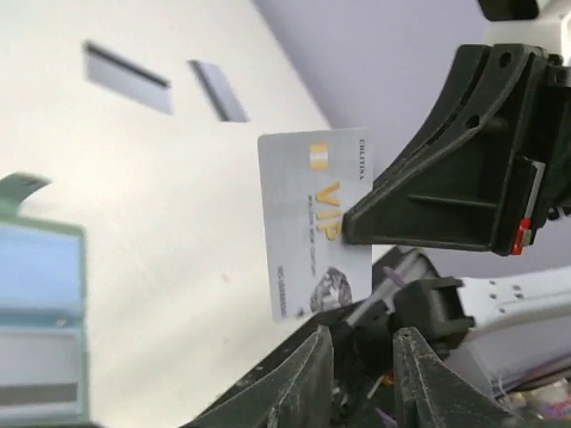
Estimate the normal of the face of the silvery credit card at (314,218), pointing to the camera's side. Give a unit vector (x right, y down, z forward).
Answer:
x=0.36, y=0.27, z=-0.89
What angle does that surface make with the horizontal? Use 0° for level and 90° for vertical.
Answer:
51°
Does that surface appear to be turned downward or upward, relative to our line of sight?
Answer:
downward
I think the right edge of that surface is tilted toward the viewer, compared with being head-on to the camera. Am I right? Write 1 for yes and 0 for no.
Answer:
0
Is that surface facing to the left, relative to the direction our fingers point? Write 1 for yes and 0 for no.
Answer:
0
